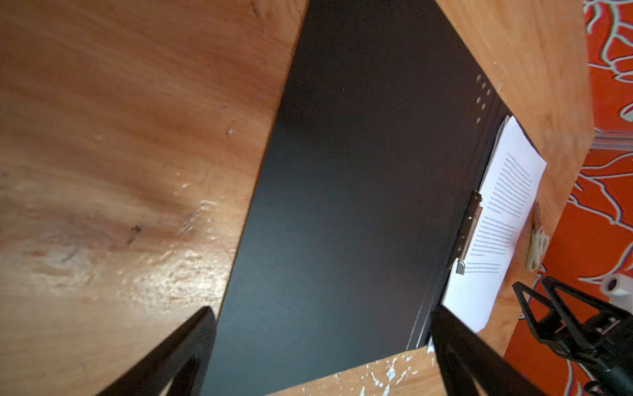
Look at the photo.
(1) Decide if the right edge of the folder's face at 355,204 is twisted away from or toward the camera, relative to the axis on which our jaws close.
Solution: Away.
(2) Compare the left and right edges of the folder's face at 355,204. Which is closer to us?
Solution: Left.
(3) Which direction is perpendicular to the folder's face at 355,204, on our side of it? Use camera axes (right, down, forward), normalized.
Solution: (0.51, 0.26, -0.82)
